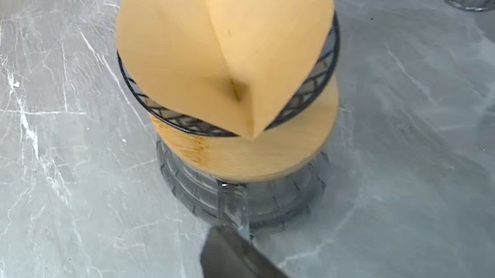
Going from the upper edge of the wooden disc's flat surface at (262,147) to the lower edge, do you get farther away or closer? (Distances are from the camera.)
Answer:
closer
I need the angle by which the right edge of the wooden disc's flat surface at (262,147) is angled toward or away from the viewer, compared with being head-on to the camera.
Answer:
away from the viewer by 1°
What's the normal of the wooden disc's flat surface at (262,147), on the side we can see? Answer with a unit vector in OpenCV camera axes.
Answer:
(0.00, -0.31, -0.95)
